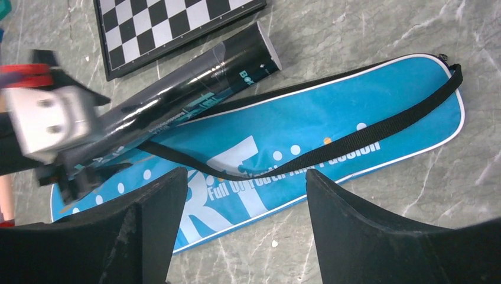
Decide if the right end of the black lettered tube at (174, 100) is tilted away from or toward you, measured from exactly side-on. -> toward
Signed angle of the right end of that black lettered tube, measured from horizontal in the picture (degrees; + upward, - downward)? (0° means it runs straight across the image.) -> 32
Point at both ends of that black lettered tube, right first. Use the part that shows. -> (270, 41) and (64, 169)
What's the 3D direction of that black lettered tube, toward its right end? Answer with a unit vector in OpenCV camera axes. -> (0.86, -0.44, -0.27)
